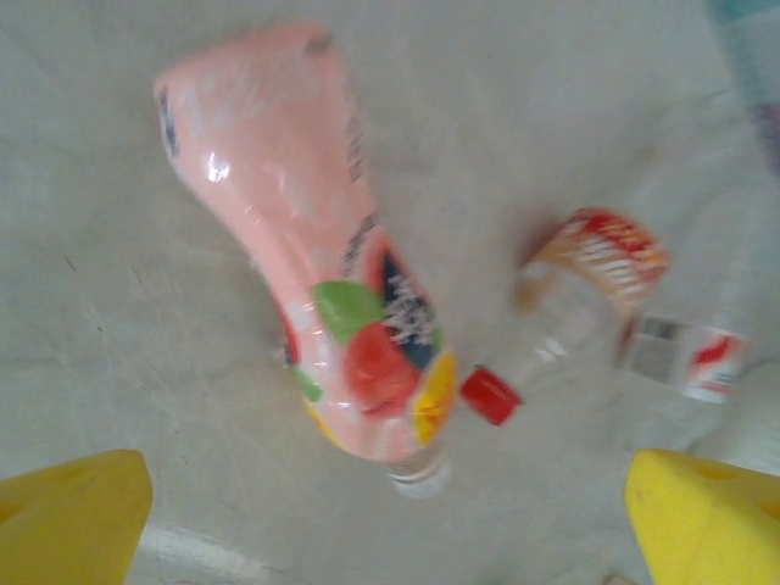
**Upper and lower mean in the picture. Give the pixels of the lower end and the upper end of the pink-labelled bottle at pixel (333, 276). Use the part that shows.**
(436, 491) and (222, 44)

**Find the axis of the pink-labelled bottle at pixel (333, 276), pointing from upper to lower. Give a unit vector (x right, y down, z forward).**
[0.37, 0.85, 0.39]

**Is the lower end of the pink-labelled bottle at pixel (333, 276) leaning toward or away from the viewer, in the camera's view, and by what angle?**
away from the viewer by 23 degrees

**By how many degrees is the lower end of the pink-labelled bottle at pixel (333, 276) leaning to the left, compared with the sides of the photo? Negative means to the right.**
-26

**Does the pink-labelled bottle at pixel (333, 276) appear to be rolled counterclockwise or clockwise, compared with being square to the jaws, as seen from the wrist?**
counterclockwise

